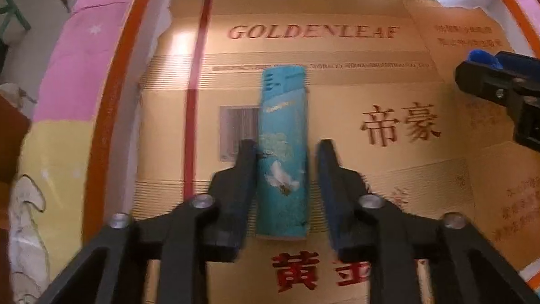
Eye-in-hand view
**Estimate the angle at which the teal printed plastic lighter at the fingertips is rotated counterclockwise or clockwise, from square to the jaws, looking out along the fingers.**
0 degrees

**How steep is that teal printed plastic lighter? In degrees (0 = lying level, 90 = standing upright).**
6 degrees

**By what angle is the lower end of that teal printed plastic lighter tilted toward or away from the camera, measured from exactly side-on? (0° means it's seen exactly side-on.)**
toward the camera by 14 degrees

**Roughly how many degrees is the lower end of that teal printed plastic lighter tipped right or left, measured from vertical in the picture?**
0 degrees

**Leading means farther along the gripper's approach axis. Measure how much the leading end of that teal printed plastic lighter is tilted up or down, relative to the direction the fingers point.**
up by 46 degrees

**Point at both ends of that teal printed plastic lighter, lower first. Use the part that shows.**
(284,239) and (284,64)

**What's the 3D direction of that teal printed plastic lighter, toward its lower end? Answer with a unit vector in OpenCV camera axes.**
x=-0.02, y=0.97, z=-0.22

